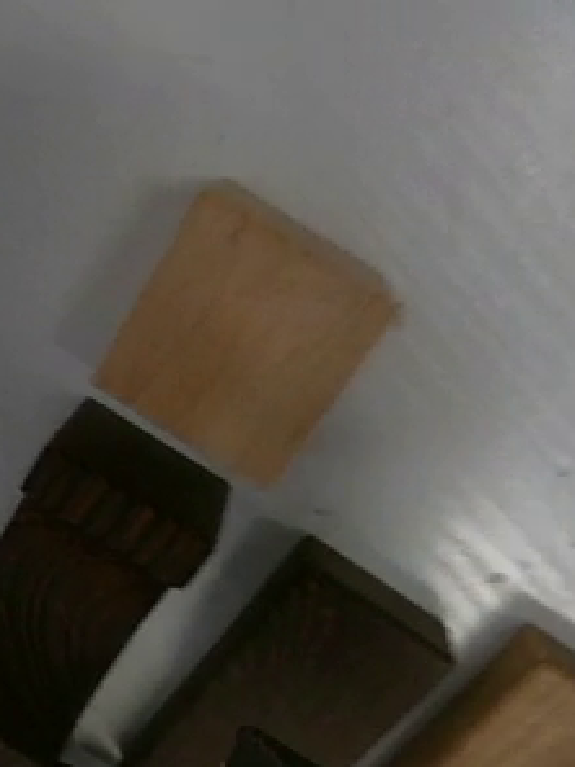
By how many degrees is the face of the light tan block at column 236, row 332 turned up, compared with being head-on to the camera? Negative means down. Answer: -10
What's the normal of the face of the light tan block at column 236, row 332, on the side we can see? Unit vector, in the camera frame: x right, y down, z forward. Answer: x=-0.01, y=0.22, z=-0.97
